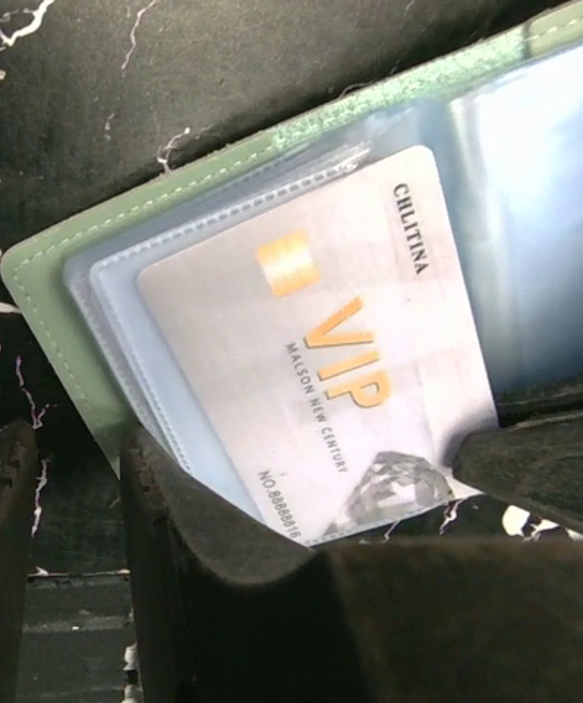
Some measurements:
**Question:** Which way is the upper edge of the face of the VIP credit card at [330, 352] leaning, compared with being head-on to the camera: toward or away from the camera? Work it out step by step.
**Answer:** Normal (right, down, forward): (0.24, 0.53, -0.81)
Result: toward the camera

